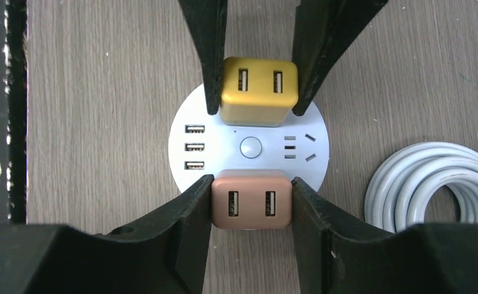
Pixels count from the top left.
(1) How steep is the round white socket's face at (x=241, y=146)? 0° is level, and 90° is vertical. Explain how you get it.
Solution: Normal (right, down, forward): (0.03, -0.10, -0.99)
Up: (0.02, -0.09, -1.00)
Result: 1 degree
